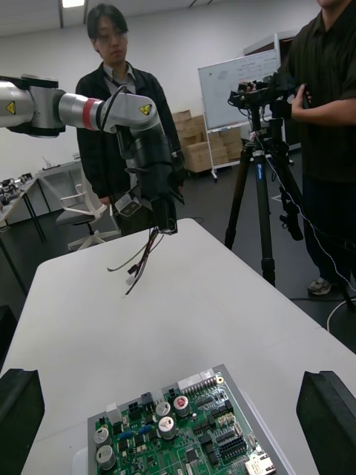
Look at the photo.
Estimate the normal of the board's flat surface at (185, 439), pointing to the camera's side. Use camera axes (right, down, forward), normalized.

x=-0.21, y=-0.88, z=-0.42

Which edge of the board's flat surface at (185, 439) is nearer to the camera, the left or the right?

Right.

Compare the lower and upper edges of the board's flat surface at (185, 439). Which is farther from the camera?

Upper.

